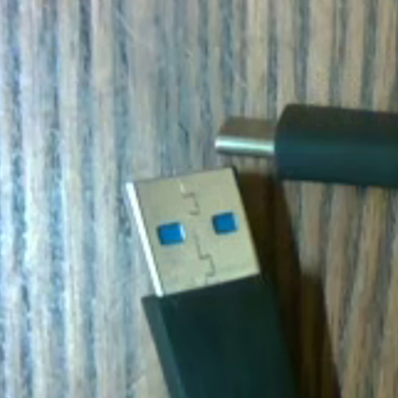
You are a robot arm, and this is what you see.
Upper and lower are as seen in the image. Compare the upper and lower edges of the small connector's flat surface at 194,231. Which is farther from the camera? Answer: upper
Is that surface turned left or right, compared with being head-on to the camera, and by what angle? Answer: left by 3°
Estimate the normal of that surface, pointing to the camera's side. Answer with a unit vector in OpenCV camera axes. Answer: [-0.05, -0.33, -0.94]
